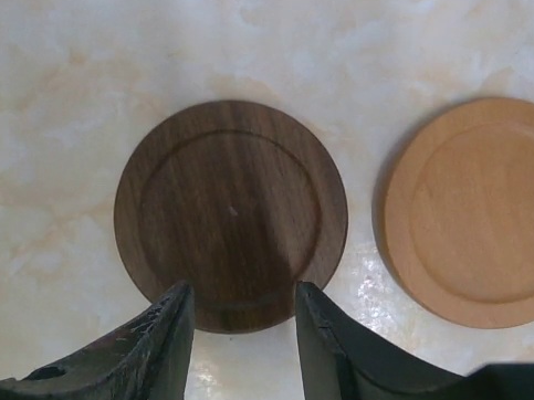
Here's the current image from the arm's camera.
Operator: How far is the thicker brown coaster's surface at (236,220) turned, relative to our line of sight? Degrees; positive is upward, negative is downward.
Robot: -3
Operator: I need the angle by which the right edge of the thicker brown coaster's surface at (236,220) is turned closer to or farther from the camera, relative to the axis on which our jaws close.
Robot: 0°
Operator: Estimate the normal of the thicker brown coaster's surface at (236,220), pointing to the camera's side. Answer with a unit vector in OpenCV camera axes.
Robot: (0.04, 0.01, -1.00)
